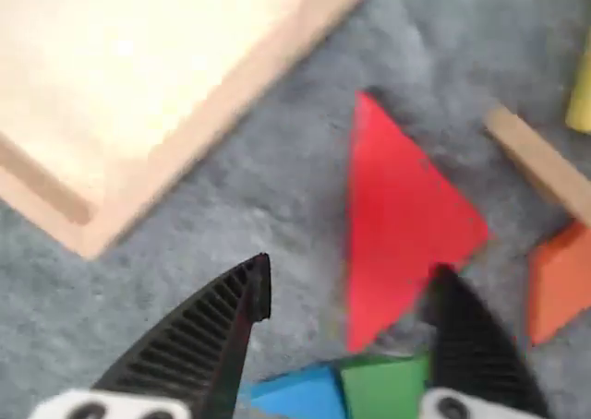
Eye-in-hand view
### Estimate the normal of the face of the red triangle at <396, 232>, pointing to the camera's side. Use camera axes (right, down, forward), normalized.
(-0.03, 0.33, -0.94)

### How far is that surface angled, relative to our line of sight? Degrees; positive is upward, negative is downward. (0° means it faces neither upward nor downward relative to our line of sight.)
-23

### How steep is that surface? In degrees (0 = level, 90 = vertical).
2°

